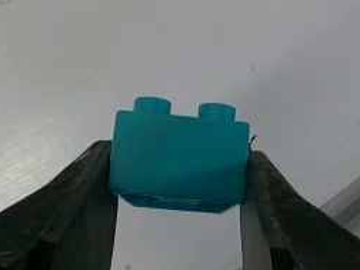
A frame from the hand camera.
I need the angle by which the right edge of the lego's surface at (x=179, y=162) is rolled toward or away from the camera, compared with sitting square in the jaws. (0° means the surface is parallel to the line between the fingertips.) Away from the camera by 2 deg.
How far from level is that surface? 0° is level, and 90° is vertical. 11 deg.
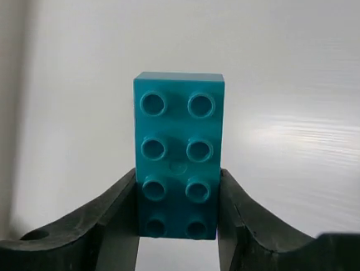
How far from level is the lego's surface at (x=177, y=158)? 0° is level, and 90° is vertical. 40 deg.
